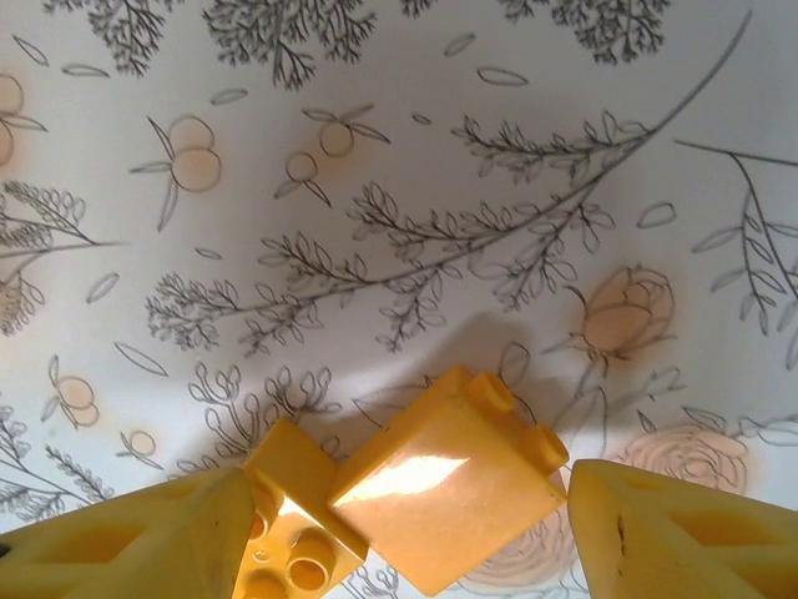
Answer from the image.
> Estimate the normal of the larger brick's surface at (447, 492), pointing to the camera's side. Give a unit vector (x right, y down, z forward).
(-0.12, 0.30, -0.95)
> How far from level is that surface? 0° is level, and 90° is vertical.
2°
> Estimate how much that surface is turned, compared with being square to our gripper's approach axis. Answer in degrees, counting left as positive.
7
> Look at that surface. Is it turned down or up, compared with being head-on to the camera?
Down
